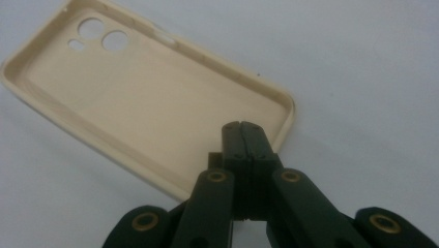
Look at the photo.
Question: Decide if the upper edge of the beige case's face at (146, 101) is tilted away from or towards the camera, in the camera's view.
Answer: away

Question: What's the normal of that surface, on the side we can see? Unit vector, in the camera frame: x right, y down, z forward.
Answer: x=-0.01, y=-0.30, z=-0.95

